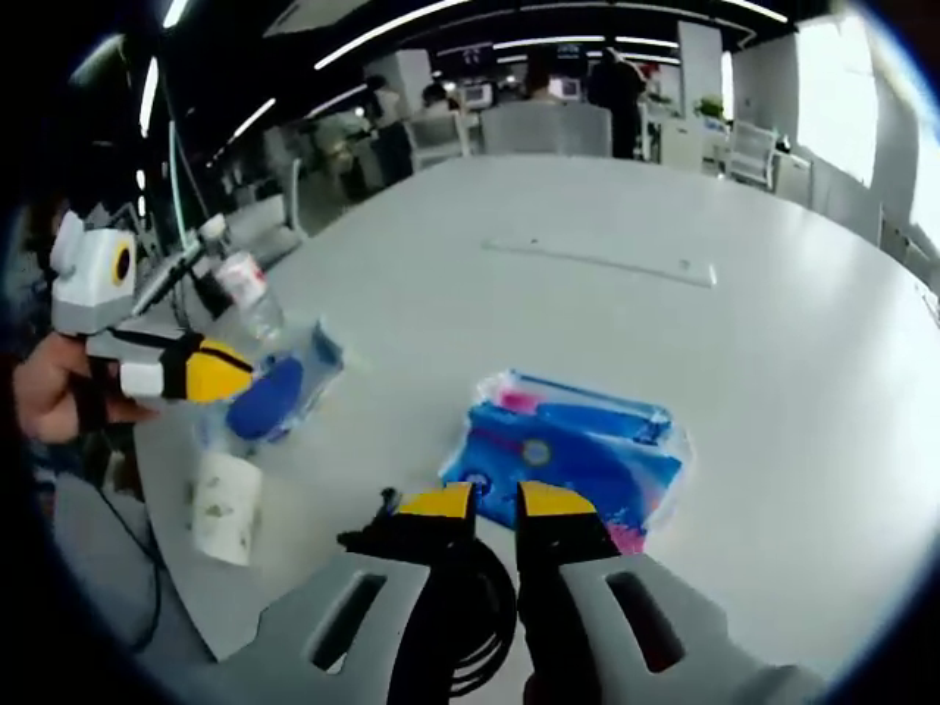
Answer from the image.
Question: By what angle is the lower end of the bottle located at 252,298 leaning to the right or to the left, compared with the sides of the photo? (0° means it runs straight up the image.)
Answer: 29° to the right

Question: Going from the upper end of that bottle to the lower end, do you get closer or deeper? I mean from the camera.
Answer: deeper

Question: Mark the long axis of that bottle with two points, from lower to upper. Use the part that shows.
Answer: 277,339 and 230,256

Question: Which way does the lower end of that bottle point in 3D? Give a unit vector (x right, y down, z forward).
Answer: x=0.12, y=0.68, z=0.72

